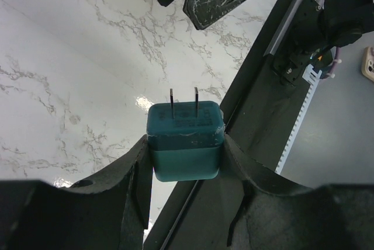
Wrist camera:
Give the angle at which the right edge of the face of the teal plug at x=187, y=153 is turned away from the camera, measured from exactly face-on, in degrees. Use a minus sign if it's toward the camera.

5

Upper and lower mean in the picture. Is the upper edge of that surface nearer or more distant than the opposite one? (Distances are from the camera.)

nearer

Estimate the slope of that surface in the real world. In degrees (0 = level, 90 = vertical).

40°

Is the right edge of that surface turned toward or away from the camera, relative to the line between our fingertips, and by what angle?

away by 4°

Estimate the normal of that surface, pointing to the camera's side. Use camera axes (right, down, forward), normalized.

[0.06, 0.56, -0.82]

